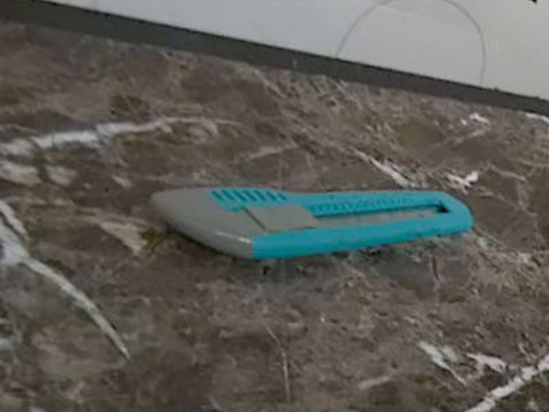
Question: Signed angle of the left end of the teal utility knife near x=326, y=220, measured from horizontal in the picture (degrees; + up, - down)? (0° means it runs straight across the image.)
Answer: -2

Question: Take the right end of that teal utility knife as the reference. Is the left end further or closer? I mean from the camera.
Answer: Closer.

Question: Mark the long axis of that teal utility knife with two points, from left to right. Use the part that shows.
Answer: x=158, y=226 and x=470, y=215

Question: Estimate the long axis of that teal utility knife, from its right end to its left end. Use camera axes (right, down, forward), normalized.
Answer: (-0.74, 0.10, -0.67)

